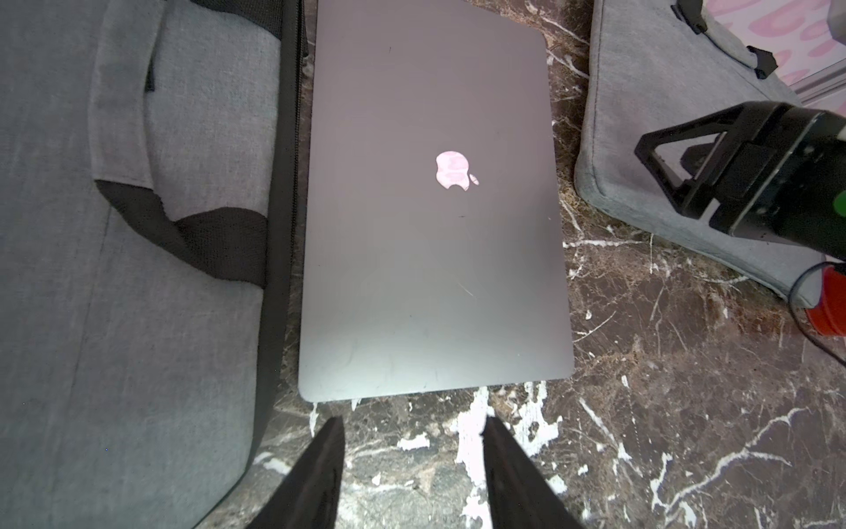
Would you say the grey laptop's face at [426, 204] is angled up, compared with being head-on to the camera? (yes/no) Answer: Yes.
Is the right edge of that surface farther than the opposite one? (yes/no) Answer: Yes.
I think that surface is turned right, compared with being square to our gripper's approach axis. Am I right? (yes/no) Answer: Yes.
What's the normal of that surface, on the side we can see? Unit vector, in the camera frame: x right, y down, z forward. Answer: x=0.36, y=-0.16, z=-0.92
